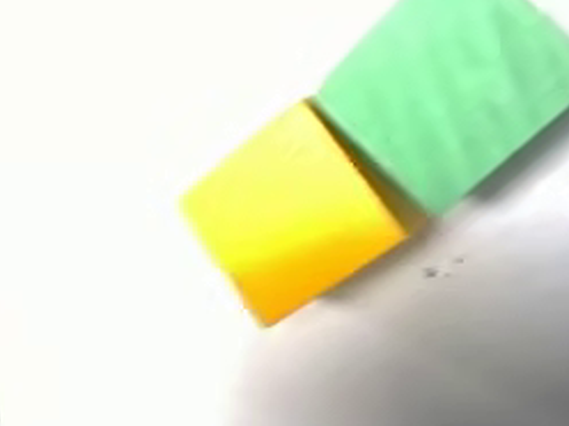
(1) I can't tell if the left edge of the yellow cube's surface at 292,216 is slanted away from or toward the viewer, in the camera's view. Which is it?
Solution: away
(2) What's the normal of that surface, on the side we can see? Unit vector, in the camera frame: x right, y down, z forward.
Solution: (-0.29, 0.15, -0.95)
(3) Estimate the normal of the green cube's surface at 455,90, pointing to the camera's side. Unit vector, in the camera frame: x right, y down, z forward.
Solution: (-0.29, 0.17, -0.94)
